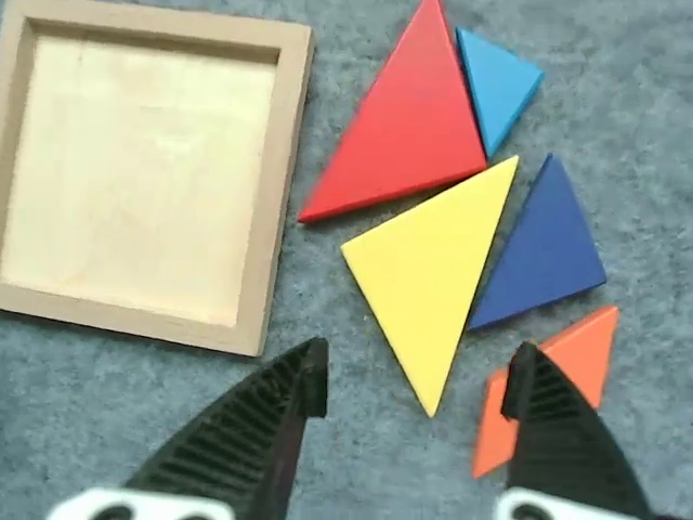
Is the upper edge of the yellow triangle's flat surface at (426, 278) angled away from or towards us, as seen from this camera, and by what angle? 3° towards.
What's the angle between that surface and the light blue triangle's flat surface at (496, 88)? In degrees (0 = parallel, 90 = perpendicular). 3°.
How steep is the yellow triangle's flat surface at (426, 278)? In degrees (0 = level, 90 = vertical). 3°.
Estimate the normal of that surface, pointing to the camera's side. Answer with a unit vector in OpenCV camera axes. [-0.18, 0.01, -0.98]
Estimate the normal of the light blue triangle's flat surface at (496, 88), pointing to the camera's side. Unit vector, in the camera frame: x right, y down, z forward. [-0.14, -0.02, -0.99]
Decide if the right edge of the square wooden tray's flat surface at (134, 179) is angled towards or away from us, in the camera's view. Towards.
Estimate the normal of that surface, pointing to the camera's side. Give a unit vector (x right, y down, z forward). [-0.15, 0.00, -0.99]
